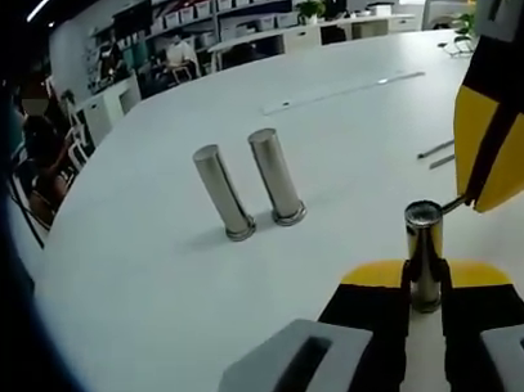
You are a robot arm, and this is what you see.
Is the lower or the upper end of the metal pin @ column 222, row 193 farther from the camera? Lower.
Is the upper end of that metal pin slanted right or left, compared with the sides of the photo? Left.
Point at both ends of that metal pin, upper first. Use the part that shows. column 202, row 147 and column 247, row 237
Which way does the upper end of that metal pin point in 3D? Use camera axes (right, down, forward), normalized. (-0.35, -0.77, -0.54)
